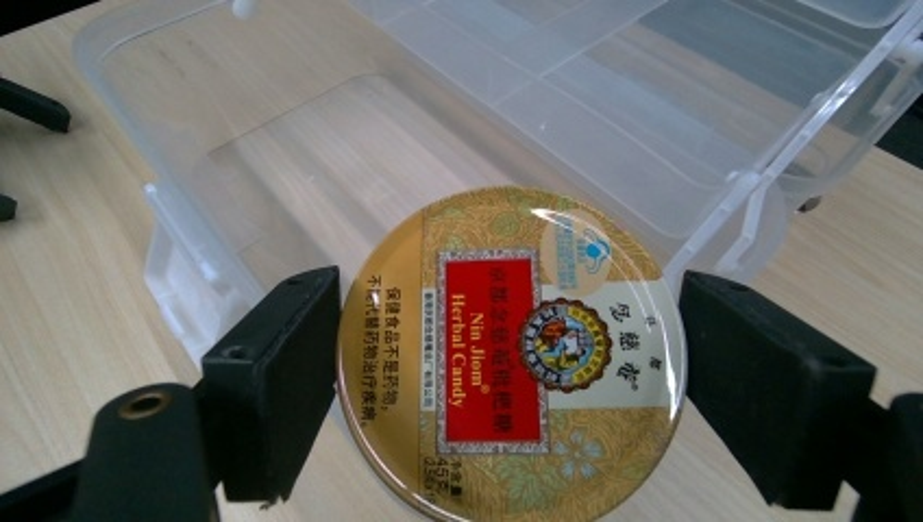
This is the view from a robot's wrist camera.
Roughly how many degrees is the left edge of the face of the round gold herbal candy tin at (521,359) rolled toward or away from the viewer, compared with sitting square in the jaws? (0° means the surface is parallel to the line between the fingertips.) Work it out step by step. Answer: Normal (right, down, forward): x=-0.05, y=-0.30, z=-0.95
Line between the fingertips: x=1.00, y=0.01, z=0.01
Result: Away by 4 degrees.
